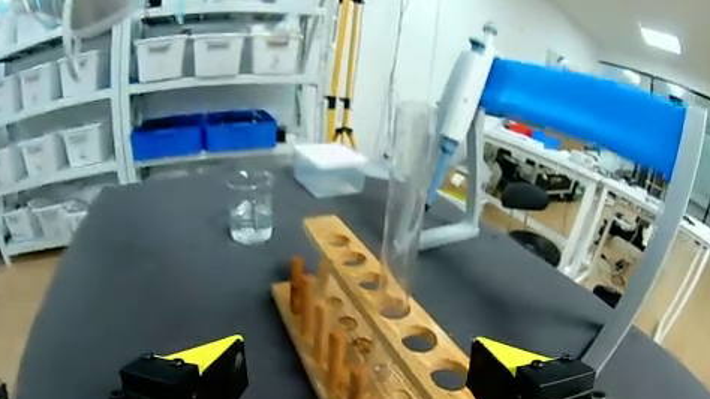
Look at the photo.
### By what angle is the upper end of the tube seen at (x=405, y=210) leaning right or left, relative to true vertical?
2° left

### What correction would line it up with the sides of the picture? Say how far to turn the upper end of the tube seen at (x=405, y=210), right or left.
turn it 7° left

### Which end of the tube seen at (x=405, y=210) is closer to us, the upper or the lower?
upper

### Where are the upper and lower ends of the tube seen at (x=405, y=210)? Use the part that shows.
(x=417, y=102) and (x=390, y=317)

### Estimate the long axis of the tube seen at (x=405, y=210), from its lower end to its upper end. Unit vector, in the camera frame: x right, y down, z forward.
(0.05, -0.93, -0.36)

